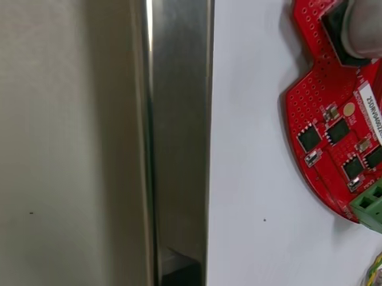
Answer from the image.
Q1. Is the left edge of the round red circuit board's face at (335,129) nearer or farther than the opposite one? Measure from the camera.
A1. Nearer.

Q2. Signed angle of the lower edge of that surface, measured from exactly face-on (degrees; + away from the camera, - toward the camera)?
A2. 7

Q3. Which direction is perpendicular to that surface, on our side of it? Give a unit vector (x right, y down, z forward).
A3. (0.31, 0.07, -0.95)

